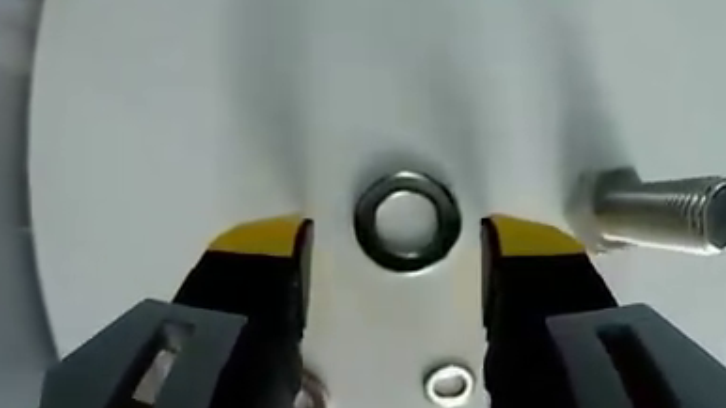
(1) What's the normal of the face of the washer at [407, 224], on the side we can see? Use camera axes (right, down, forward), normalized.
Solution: x=-0.09, y=0.05, z=-0.99
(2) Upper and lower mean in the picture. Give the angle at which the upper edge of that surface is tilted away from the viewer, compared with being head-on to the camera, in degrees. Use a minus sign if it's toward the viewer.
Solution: -6
